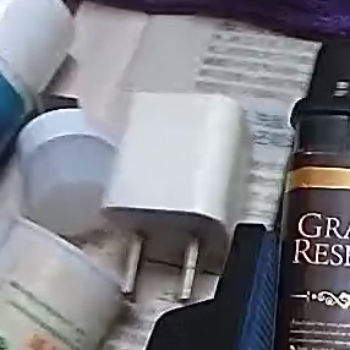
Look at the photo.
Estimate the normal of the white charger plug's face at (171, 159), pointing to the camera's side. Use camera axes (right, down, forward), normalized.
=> (-0.24, -0.47, -0.85)
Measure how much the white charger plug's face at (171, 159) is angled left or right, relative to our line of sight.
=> left by 16 degrees
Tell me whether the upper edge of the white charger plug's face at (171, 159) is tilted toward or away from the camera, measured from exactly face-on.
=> away from the camera
